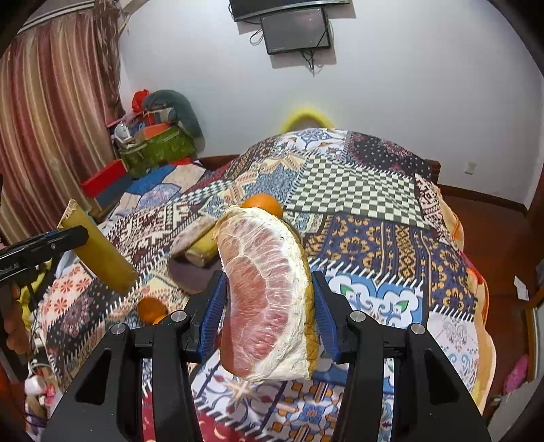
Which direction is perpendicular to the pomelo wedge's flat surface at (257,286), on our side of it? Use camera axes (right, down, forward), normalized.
(-0.39, -0.55, -0.74)
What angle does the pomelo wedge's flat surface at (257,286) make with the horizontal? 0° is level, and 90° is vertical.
23 degrees
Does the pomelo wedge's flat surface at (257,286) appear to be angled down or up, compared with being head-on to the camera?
up
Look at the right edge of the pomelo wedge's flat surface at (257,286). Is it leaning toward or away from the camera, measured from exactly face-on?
toward
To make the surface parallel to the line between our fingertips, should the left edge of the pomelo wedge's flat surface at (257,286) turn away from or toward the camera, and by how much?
turn it toward the camera by 24 degrees
